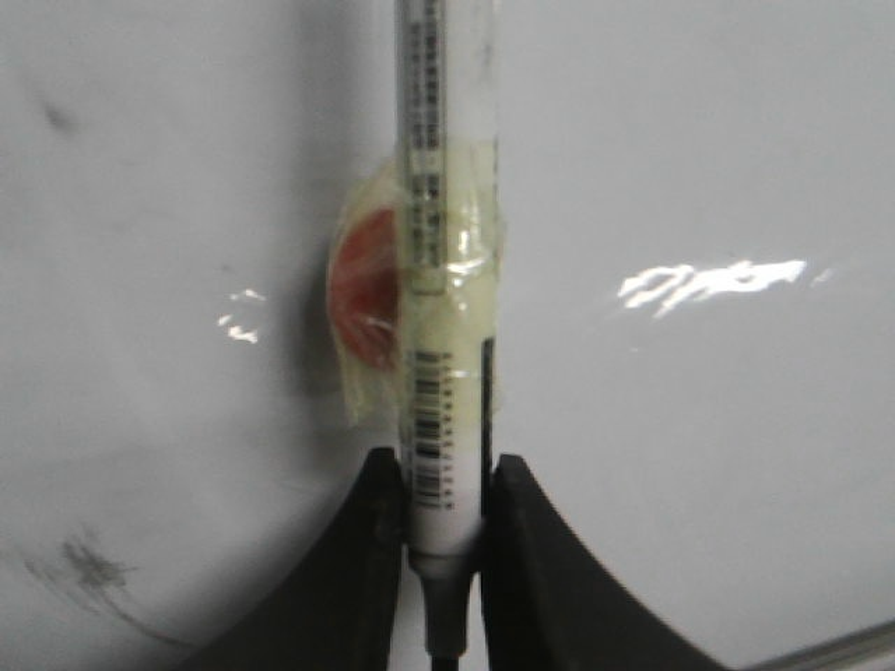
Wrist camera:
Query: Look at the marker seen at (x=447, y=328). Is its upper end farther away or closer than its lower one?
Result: Closer
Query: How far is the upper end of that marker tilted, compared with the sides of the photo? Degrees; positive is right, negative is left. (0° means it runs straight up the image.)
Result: 1
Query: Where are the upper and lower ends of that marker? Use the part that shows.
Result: (x=455, y=0) and (x=440, y=667)
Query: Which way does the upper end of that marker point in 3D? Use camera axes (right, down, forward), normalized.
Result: (0.02, -0.98, -0.17)
